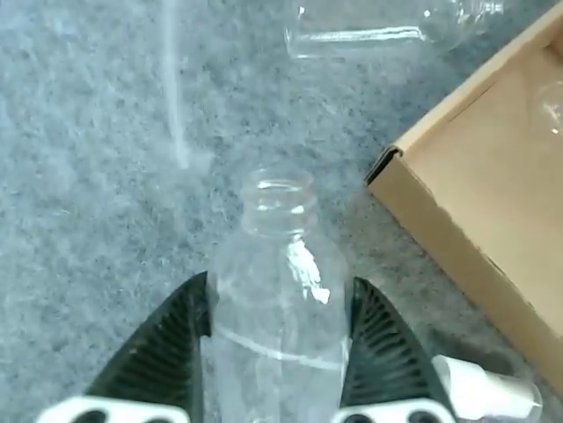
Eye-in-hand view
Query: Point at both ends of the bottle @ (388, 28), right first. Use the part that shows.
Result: (502, 23) and (285, 34)
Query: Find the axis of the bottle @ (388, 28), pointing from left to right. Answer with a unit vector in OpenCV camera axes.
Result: (0.99, -0.12, 0.12)
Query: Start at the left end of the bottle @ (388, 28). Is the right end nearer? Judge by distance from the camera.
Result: no
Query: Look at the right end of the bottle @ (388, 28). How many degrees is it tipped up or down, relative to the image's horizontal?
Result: up by 3°
